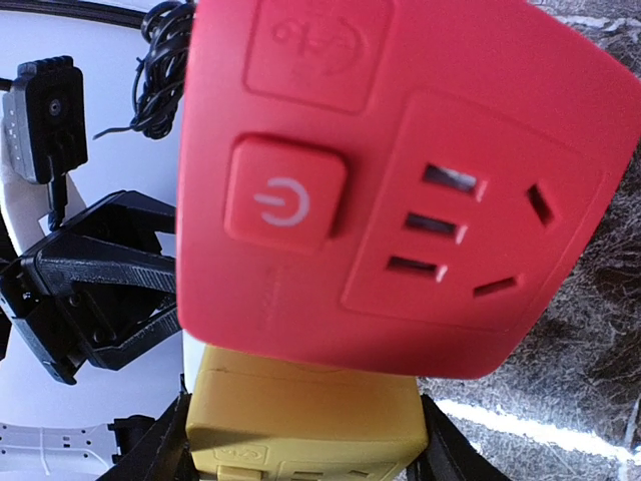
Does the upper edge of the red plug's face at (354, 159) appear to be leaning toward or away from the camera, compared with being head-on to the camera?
toward the camera
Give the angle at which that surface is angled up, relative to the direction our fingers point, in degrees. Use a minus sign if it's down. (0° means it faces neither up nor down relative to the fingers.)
-3
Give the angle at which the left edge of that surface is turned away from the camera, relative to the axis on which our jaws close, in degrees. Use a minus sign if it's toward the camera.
4
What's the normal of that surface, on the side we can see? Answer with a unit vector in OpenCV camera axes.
(-0.04, 0.48, -0.88)
